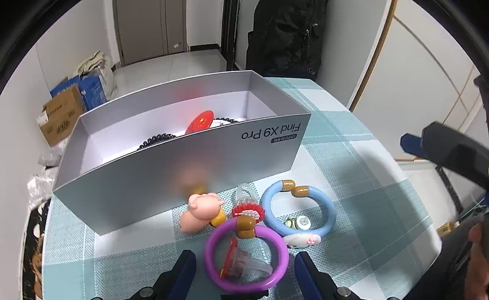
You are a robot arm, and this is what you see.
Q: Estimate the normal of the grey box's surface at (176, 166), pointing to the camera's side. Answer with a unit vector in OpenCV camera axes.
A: x=0.42, y=0.63, z=-0.65
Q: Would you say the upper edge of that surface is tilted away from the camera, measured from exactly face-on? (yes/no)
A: No.
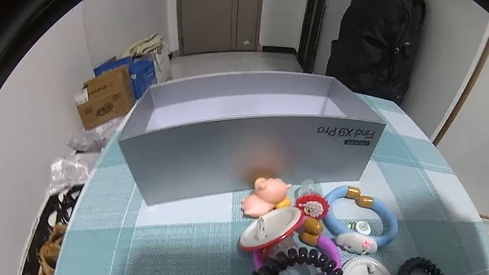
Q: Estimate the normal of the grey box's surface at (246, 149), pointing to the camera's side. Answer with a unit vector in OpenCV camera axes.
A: x=0.14, y=0.54, z=-0.83
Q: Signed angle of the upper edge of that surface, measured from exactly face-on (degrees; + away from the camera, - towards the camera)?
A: -36
